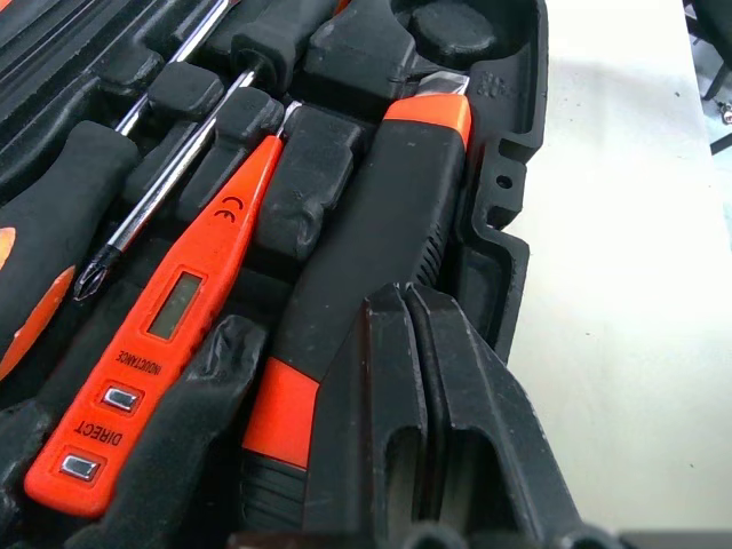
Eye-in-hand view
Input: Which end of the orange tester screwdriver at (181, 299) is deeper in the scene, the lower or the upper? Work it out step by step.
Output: Ends: upper (286, 130); lower (53, 508)
Axis, lower to upper (right, down, forward): [0.31, -0.80, 0.51]
Result: The upper end.
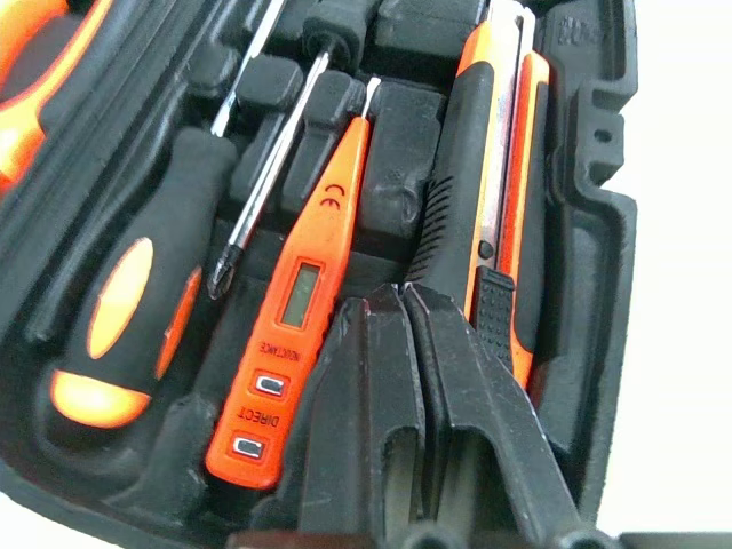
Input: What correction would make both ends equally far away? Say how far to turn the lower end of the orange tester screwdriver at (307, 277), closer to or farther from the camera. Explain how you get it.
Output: Ends: lower (234, 483); upper (377, 79)
Axis, upper to lower (right, down, forward): [-0.26, 0.88, -0.38]
Result: Turn it 25° farther from the camera.
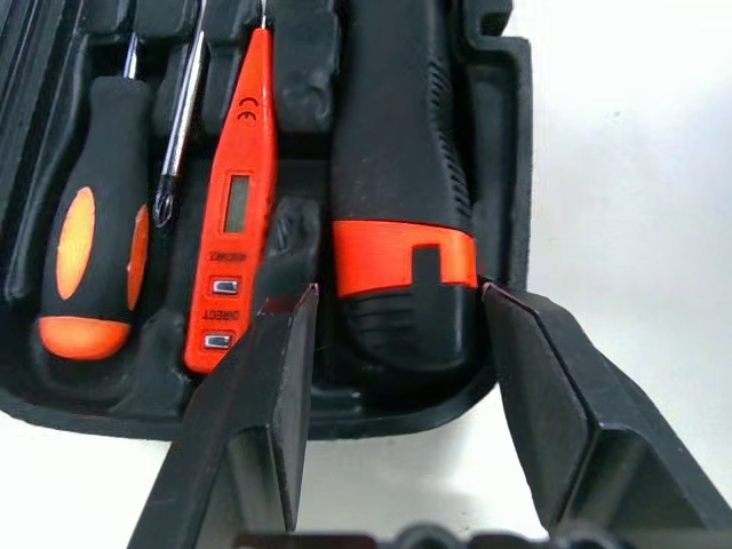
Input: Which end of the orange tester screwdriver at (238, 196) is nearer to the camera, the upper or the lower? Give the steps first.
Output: Ends: lower (210, 373); upper (270, 2)
Axis, upper to lower (right, down, forward): [-0.07, 0.96, -0.26]
Result: The lower end.
